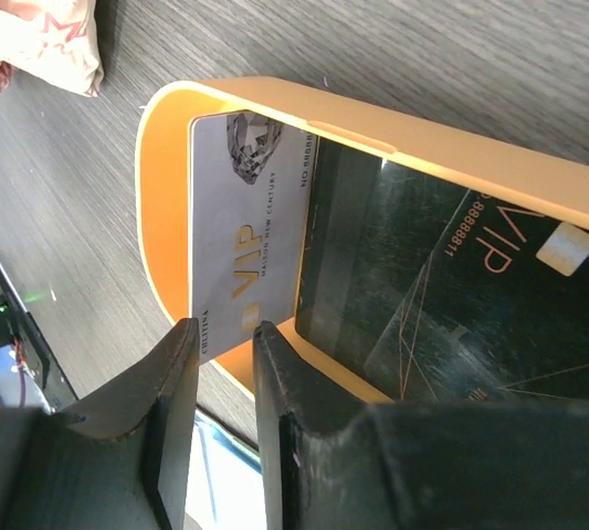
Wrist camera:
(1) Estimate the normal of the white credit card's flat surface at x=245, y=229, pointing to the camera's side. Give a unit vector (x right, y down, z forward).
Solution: (0.72, 0.41, -0.56)
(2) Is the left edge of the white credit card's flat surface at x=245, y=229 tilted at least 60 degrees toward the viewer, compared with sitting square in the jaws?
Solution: No
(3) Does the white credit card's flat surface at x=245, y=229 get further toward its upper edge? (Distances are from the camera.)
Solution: No
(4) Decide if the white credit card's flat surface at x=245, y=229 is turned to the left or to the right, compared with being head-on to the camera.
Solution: Right
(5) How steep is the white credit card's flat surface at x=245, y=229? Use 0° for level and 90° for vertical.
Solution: 89 degrees
